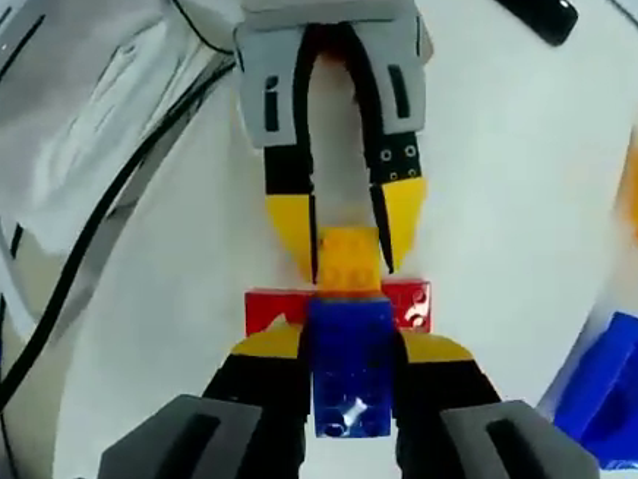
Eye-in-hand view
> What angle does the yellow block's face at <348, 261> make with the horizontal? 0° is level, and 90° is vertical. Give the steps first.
Normal (right, down, forward): x=-0.02, y=-0.02, z=-1.00
Up: x=-0.09, y=-0.01, z=-1.00
Result: 4 deg
